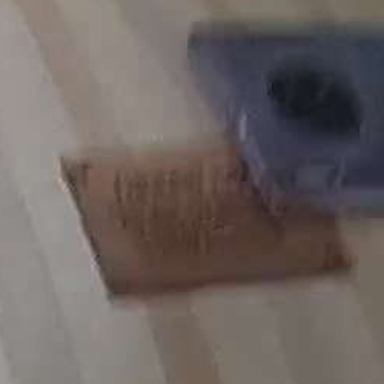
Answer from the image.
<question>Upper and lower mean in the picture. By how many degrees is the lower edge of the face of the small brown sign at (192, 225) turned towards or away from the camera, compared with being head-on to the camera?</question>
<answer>37 degrees towards</answer>
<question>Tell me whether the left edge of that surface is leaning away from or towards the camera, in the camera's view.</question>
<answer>towards</answer>
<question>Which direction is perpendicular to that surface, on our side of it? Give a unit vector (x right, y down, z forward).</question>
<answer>x=0.18, y=-0.63, z=-0.76</answer>
